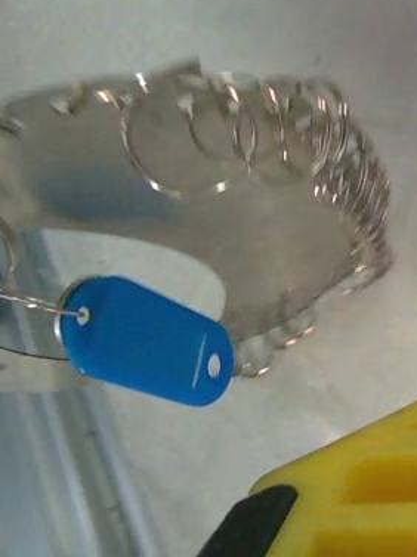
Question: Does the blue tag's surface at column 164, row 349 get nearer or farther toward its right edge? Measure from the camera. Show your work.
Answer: Normal (right, down, forward): x=0.64, y=0.01, z=-0.77
Result: Farther

